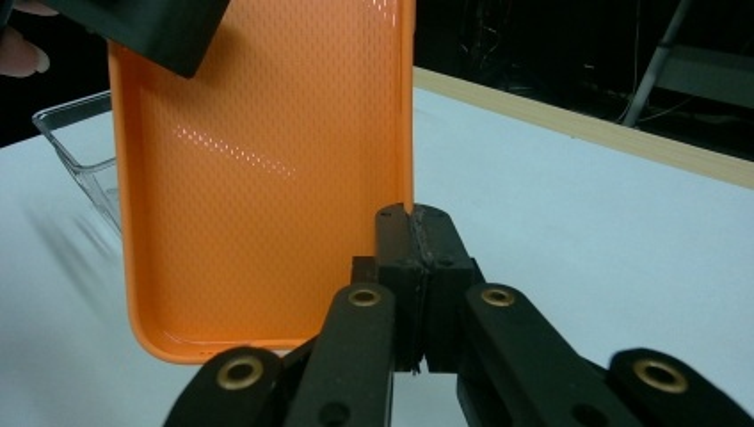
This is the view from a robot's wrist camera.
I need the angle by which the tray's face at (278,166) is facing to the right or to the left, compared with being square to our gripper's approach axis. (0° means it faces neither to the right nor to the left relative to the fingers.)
4° to the right
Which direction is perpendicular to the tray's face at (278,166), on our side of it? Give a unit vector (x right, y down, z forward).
[0.08, 0.12, -0.99]
